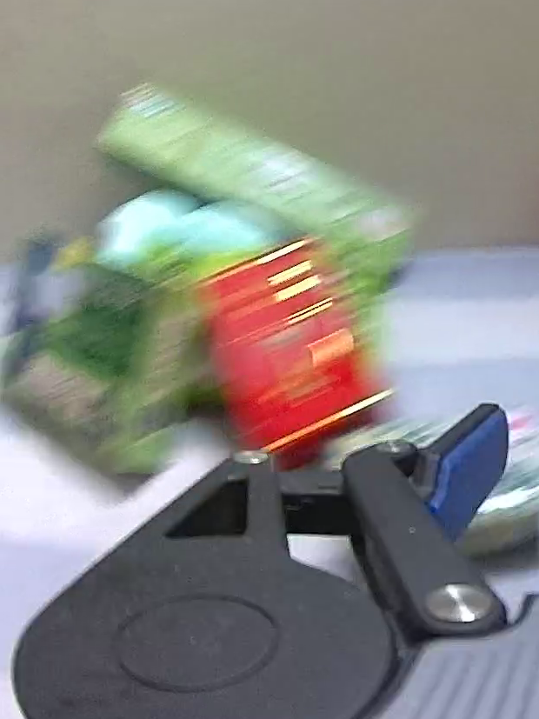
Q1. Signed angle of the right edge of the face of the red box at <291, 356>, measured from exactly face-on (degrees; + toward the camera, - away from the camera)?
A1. 2

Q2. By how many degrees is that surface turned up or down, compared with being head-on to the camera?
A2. 31 degrees up

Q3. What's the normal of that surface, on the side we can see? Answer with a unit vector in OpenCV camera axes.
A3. [-0.06, -0.51, -0.86]

